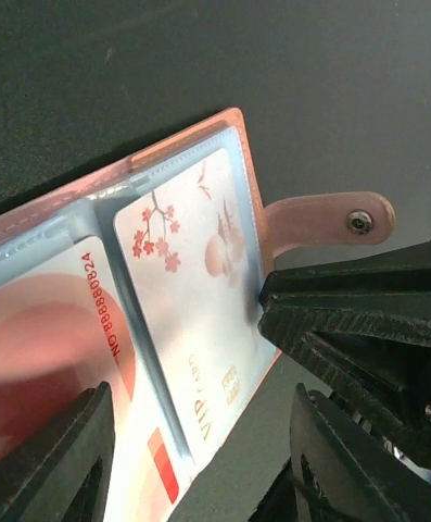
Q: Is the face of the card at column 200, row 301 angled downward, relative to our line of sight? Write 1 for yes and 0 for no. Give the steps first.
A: Normal (right, down, forward): [0.84, 0.07, -0.54]
Result: 1
